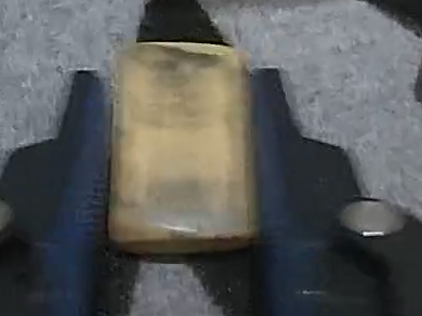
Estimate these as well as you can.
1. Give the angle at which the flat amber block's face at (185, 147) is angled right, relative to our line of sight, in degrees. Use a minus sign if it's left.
1
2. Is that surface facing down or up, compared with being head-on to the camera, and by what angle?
up by 22°
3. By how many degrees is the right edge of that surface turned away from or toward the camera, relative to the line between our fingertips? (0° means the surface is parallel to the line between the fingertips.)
0°
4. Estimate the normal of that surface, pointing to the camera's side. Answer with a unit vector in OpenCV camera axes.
x=0.06, y=-0.37, z=-0.93
